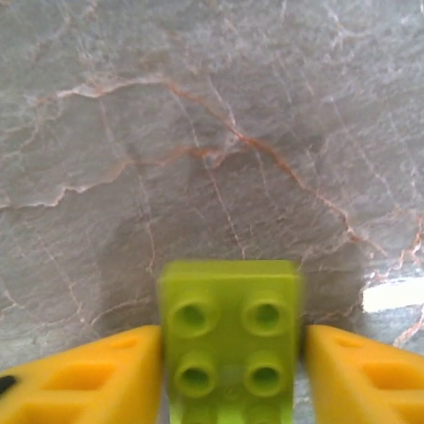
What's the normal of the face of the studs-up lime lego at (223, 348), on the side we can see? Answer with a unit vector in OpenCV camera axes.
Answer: x=-0.07, y=0.19, z=-0.98
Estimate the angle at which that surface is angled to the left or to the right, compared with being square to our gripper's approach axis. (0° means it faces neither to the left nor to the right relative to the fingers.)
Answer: 0°.
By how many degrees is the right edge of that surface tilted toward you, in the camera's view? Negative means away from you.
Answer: 2
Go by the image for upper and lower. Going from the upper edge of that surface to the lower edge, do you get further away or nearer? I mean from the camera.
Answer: Further away.
